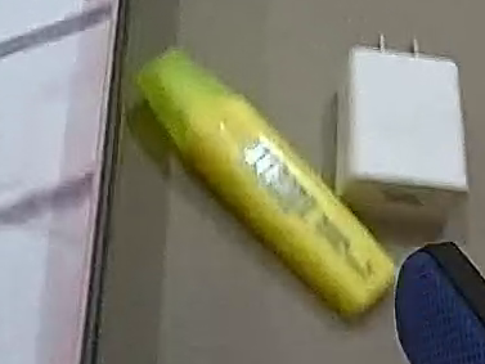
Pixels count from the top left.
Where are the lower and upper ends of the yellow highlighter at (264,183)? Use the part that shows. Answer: (378,306) and (148,61)
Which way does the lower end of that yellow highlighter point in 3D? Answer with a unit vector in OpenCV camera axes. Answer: x=0.66, y=0.71, z=-0.23
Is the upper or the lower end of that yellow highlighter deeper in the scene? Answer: Upper.
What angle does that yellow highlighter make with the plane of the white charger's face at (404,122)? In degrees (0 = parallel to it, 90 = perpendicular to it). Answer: 3°.
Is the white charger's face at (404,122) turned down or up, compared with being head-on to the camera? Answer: Up.
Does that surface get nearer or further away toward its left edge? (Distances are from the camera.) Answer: Nearer.
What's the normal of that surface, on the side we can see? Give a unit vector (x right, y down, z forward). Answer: x=0.14, y=-0.48, z=-0.87
